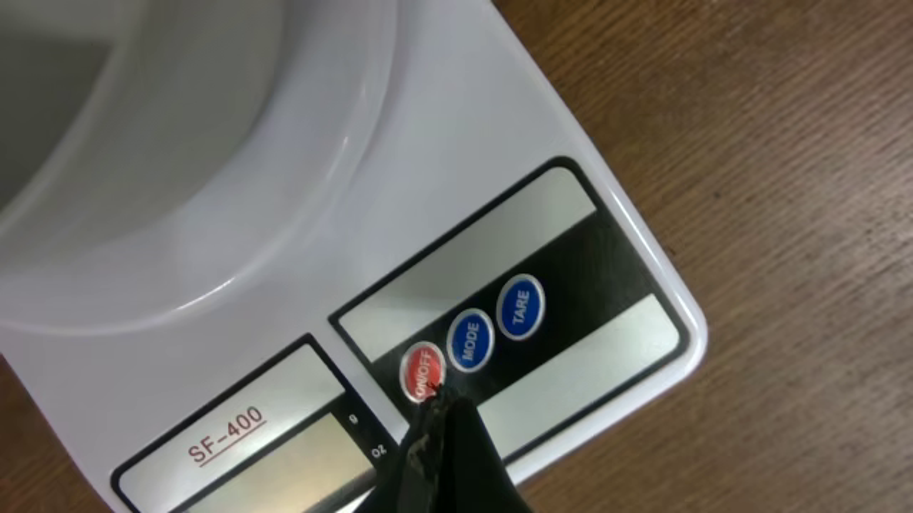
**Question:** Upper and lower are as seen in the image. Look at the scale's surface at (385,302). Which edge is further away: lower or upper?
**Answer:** The lower edge.

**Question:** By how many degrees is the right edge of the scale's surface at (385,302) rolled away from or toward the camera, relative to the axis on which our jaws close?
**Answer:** 3 deg toward the camera.

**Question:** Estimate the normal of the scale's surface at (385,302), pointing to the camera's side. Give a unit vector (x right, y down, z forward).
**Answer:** (-0.05, 0.12, -0.99)

